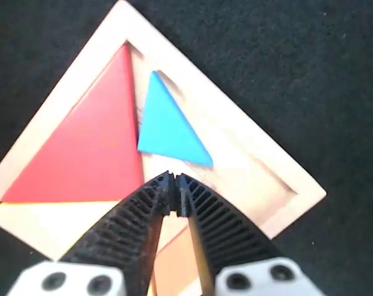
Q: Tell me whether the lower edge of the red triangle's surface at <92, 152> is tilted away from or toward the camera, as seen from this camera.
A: Away.
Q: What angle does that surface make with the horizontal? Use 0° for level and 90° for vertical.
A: 1 degree.
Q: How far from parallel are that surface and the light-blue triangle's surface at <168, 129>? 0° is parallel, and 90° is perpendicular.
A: 0 degrees.
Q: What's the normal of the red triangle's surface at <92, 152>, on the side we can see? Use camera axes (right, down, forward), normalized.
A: (-0.01, 0.37, -0.93)
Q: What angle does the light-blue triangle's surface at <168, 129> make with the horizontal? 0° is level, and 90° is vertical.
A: 1 degree.
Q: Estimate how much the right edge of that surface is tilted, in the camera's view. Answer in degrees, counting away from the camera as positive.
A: -4
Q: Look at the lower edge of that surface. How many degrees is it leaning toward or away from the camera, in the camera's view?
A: 18 degrees away.
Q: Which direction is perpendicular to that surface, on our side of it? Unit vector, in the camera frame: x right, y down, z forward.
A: (-0.01, 0.36, -0.93)
